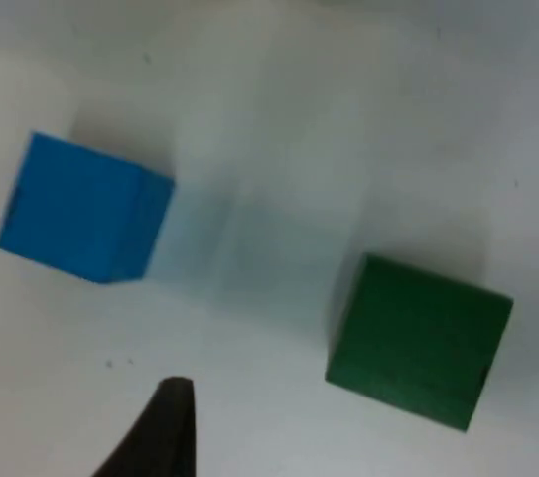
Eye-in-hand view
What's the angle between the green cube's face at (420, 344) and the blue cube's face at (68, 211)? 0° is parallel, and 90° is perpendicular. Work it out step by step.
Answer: Normal (right, down, forward): [-0.14, -0.07, -0.99]
Other normal: [-0.12, -0.08, -0.99]
Result: 1°.
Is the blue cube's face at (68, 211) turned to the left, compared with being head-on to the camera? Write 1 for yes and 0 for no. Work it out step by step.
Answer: Normal (right, down, forward): [-0.12, -0.08, -0.99]
Result: 1
